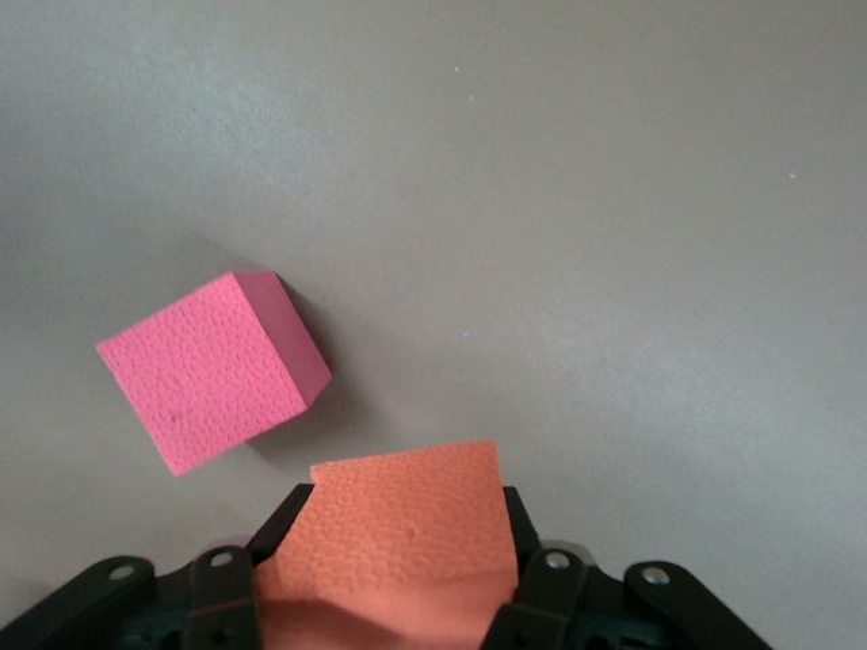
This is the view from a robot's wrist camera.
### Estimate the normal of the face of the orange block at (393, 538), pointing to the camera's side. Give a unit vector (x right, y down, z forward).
[-0.04, -0.95, -0.31]

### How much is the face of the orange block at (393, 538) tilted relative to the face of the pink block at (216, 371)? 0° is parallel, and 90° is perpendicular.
77°

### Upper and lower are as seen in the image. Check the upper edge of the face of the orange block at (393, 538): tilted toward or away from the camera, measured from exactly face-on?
Away from the camera

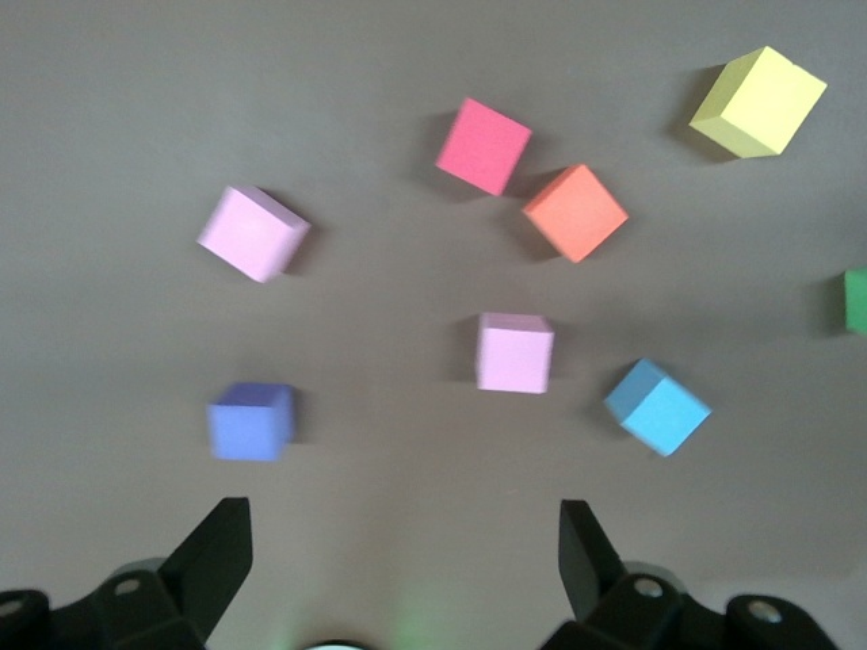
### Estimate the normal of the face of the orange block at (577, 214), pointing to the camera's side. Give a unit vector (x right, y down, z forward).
[-0.03, 0.25, -0.97]

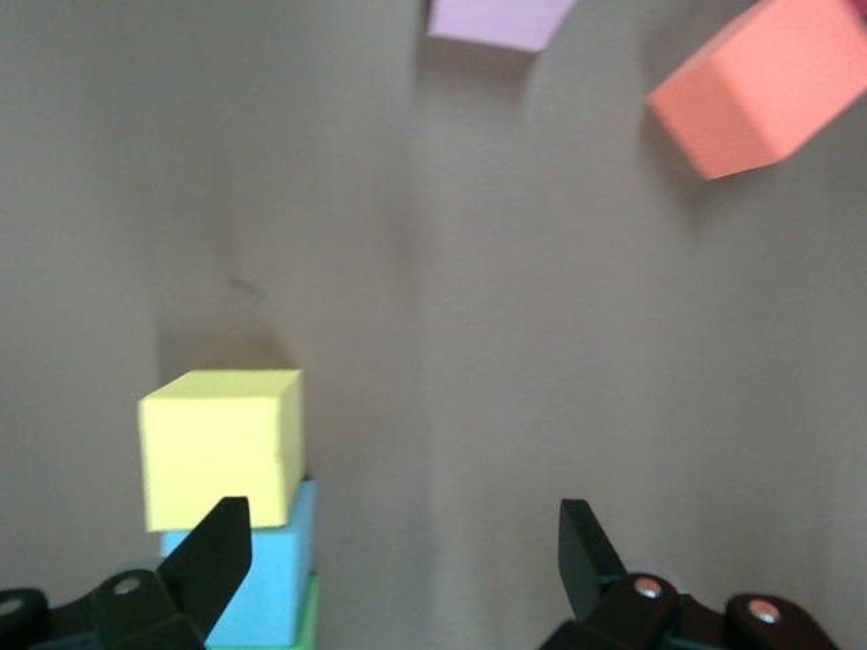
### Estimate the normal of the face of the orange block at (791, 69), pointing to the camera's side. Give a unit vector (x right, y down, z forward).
[0.07, 0.13, -0.99]

